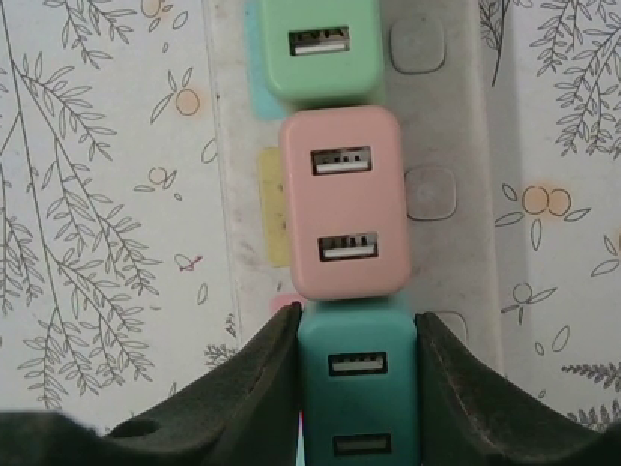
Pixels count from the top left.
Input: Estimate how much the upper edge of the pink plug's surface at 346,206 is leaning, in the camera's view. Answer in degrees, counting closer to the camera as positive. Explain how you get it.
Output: Normal (right, down, forward): (-0.04, 0.05, -1.00)
Result: 0
